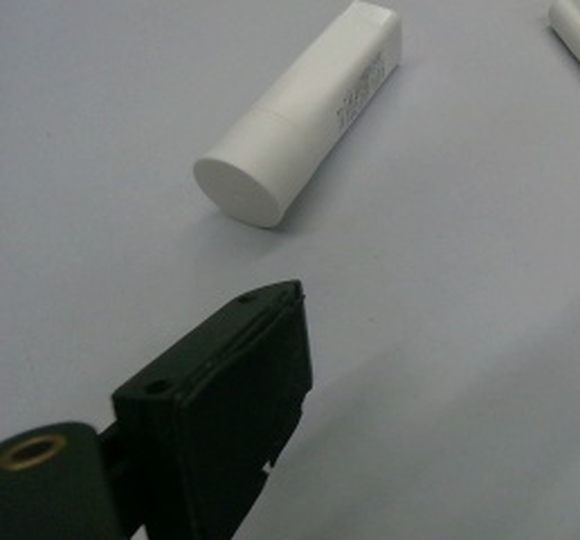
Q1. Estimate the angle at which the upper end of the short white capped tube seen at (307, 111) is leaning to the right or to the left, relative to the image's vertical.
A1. right by 39 deg

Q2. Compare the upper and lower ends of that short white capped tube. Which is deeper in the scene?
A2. upper

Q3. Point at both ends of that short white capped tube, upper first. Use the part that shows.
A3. (391, 8) and (224, 212)

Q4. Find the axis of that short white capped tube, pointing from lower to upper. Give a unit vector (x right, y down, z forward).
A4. x=0.47, y=-0.78, z=0.41

